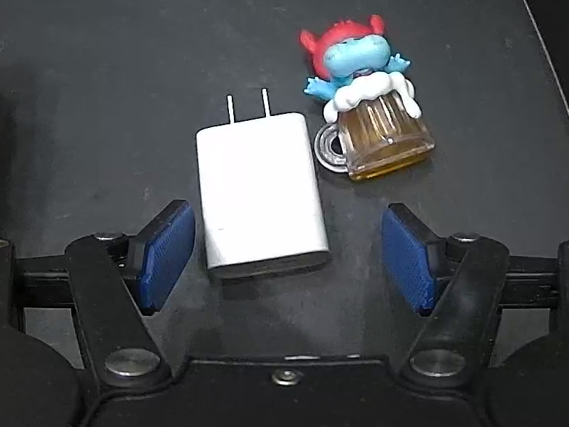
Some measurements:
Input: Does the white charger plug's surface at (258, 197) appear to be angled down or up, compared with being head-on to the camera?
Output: up
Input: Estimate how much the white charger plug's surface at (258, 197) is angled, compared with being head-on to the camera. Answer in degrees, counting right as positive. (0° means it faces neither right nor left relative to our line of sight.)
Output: -12
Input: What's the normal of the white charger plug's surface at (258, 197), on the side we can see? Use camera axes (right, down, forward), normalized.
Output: (-0.15, -0.29, -0.95)
